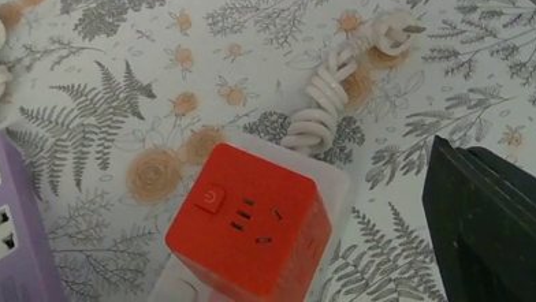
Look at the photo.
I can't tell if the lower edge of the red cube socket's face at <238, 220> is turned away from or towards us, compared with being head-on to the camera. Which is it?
towards us
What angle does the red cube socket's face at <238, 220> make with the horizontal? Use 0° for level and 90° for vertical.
2°
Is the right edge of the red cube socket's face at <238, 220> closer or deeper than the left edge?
closer
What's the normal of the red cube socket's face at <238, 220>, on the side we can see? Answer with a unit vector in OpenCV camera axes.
x=-0.16, y=-0.43, z=-0.89
